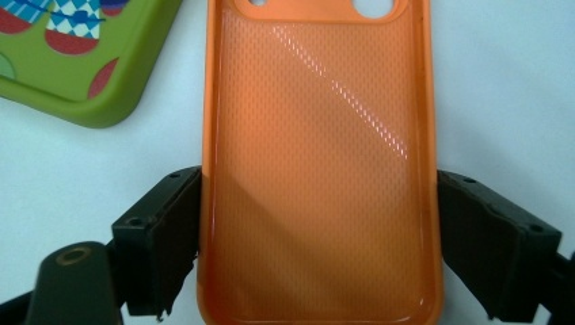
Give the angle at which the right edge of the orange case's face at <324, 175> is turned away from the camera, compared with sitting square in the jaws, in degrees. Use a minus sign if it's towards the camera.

-1

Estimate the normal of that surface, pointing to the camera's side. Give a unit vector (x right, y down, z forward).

x=-0.01, y=-0.12, z=-0.99

